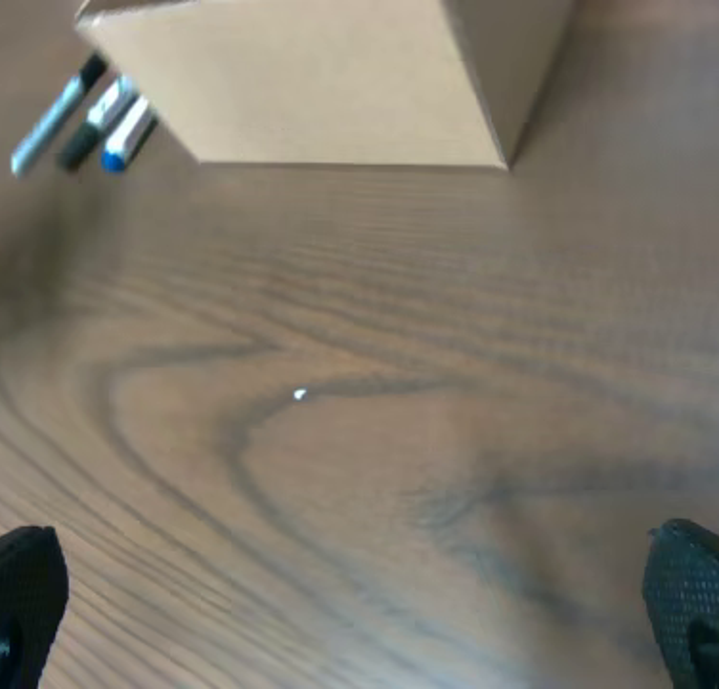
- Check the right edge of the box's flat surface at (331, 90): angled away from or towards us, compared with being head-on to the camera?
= Towards us.
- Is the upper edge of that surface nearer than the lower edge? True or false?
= True.
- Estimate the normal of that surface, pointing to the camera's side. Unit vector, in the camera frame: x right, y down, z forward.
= x=-0.34, y=0.89, z=-0.30
